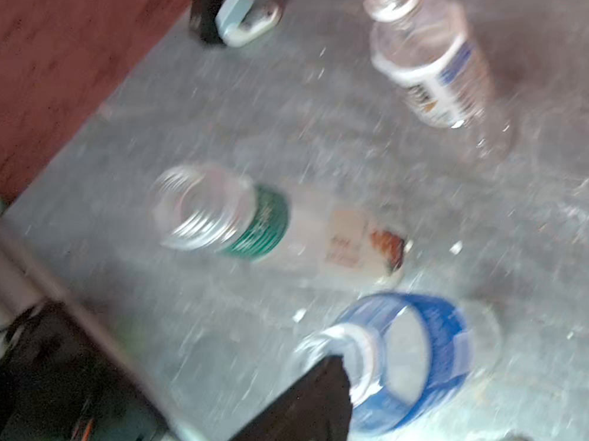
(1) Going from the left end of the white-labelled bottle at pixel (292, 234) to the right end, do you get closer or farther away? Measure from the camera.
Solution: Farther away.
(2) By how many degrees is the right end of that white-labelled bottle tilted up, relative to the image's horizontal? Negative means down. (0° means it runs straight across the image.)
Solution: -17
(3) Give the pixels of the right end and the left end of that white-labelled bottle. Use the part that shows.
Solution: (403, 268) and (150, 190)
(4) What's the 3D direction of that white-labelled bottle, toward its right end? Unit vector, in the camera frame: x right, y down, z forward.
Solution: (0.70, 0.29, 0.65)
